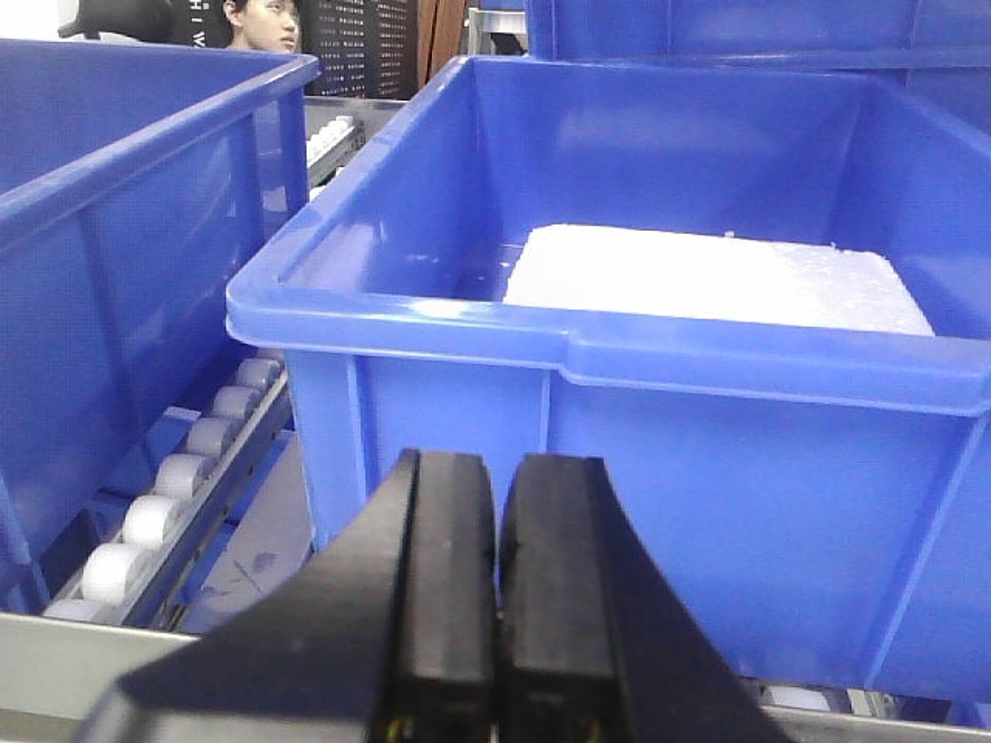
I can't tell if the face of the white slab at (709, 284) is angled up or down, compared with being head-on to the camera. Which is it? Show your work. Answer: Normal (right, down, forward): [0.00, -0.85, -0.53]
Result: up
